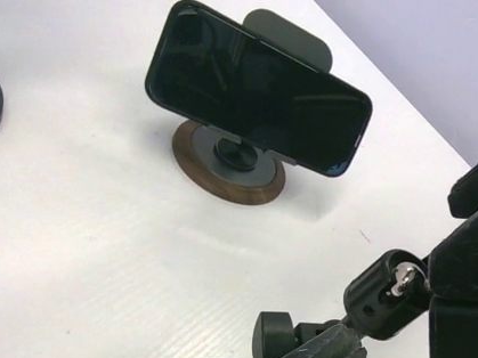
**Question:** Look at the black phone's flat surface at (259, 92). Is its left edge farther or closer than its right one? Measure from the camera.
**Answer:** Closer.

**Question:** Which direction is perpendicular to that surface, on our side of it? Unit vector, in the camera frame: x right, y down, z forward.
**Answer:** [0.11, 0.21, -0.97]

